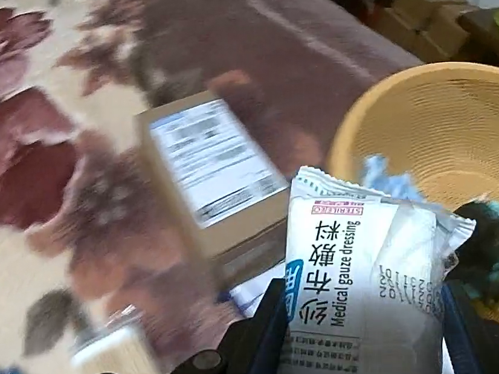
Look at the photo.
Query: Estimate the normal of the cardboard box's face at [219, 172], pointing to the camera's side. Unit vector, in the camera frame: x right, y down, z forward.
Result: x=0.01, y=-0.62, z=-0.79
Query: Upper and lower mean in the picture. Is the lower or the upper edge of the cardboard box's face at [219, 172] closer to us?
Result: The lower edge
